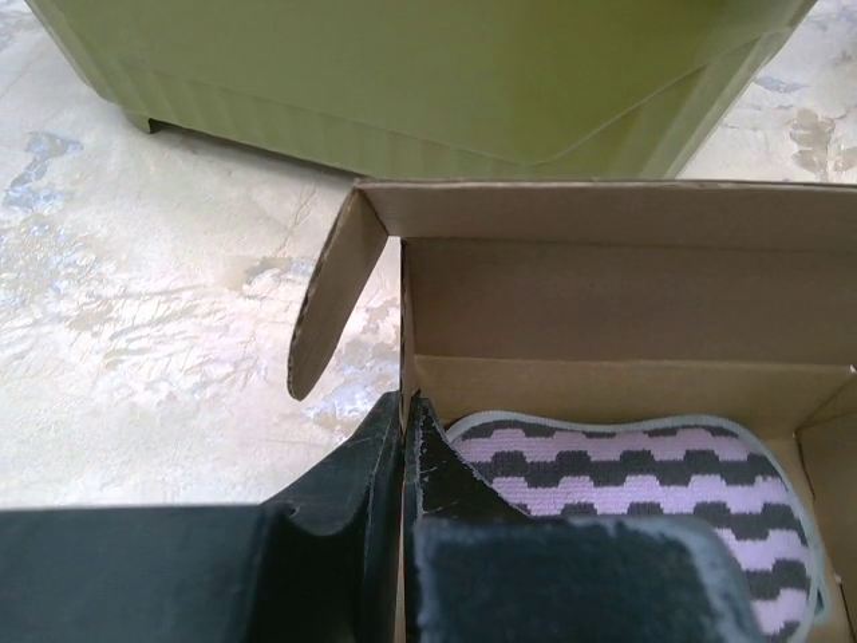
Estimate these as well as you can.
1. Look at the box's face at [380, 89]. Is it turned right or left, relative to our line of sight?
left
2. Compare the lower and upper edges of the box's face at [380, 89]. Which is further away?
lower
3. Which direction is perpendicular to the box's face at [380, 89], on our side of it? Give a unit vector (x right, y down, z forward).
(-0.30, 0.88, -0.37)
